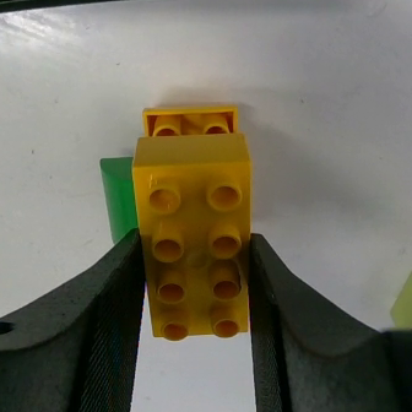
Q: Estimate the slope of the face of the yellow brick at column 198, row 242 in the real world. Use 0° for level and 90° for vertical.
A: 2 degrees.
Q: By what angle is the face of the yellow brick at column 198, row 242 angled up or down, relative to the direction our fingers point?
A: 23 degrees up.
